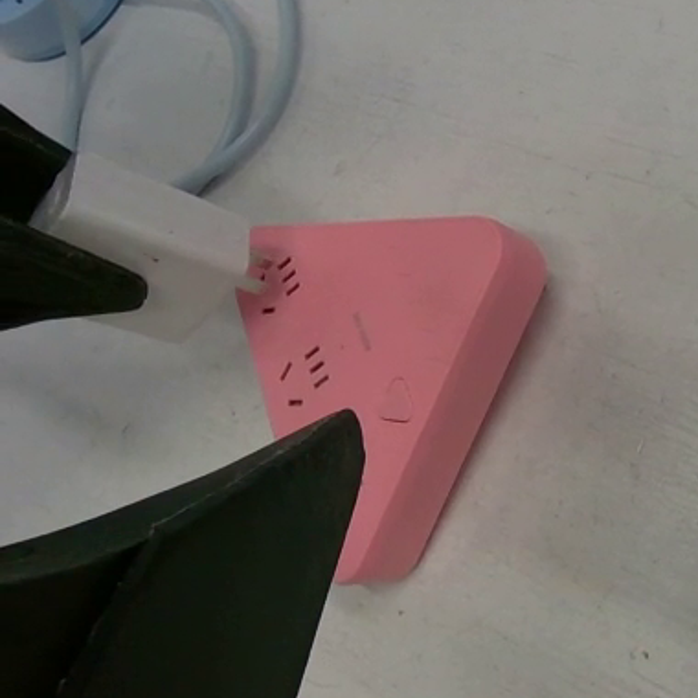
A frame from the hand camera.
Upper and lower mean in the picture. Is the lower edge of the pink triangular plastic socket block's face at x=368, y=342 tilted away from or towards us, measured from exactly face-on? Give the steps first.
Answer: Normal (right, down, forward): (-0.69, -0.19, -0.70)
Result: towards us
